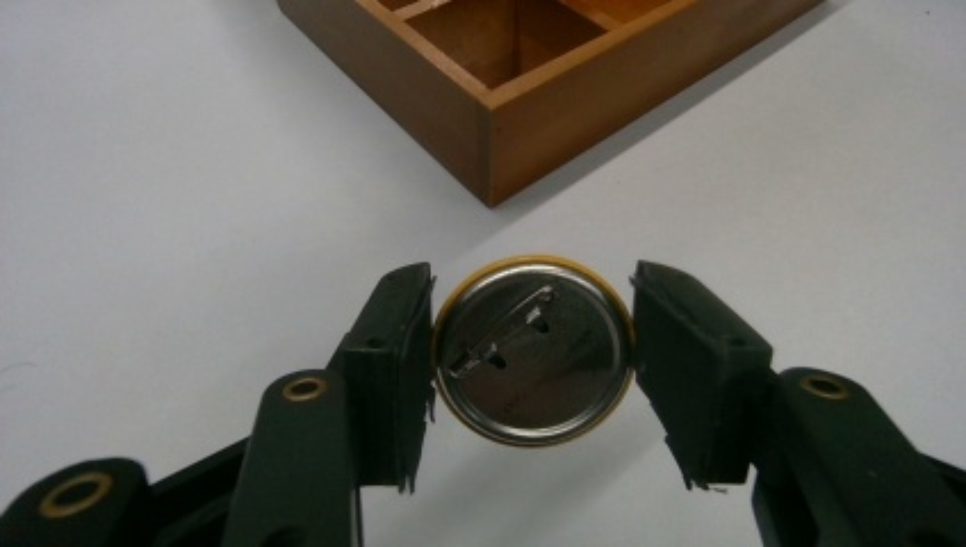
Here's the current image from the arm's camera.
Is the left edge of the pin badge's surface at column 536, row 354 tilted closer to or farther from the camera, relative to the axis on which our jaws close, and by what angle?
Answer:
0 degrees
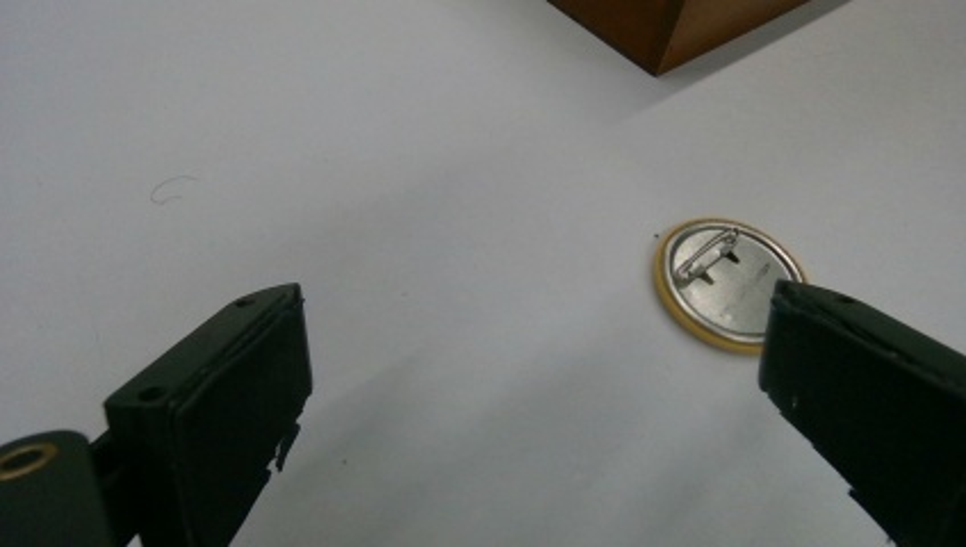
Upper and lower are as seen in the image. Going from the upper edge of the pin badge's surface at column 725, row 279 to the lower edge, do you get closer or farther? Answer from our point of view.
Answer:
closer
